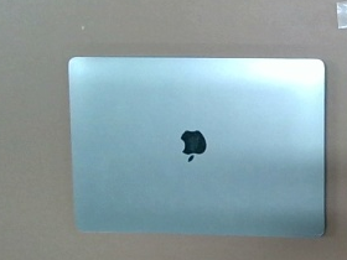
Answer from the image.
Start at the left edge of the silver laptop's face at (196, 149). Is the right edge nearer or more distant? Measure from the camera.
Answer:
nearer
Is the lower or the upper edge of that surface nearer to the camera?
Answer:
the upper edge
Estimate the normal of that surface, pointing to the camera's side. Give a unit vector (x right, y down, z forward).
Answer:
[-0.38, 0.14, -0.91]
